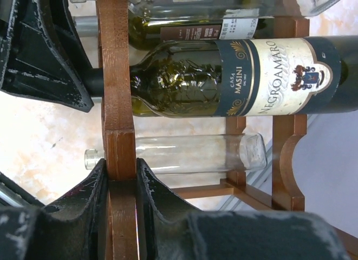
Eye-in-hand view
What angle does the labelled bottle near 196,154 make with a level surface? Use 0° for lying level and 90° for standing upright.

15 degrees.

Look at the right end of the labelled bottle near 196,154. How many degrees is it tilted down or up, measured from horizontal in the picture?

Up by 1 degree.

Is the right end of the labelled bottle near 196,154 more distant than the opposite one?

Yes.

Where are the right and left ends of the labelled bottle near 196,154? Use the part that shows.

266,153 and 136,155

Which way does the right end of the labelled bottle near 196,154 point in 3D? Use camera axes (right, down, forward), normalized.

x=1.00, y=-0.03, z=0.08

